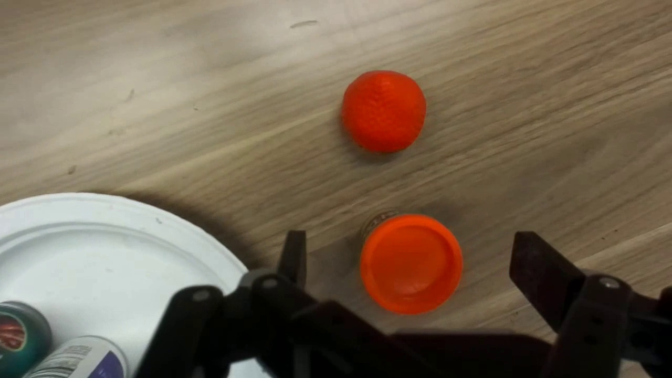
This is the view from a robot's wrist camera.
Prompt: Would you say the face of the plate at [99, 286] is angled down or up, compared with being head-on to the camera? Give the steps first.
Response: Normal (right, down, forward): x=0.06, y=0.21, z=-0.98
Result: Down

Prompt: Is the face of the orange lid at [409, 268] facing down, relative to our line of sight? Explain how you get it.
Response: Normal (right, down, forward): x=0.09, y=0.17, z=-0.98
Result: Yep

